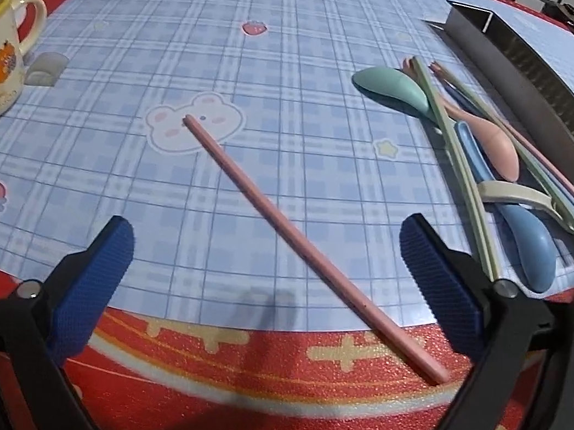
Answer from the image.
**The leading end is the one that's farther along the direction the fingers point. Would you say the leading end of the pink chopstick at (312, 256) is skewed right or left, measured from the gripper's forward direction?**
Left

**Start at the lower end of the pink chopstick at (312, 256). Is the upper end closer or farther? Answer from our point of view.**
Farther

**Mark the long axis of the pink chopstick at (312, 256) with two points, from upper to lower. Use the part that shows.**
(184, 116) and (446, 382)

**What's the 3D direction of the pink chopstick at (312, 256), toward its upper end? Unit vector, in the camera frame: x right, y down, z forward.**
(-0.66, -0.69, 0.29)

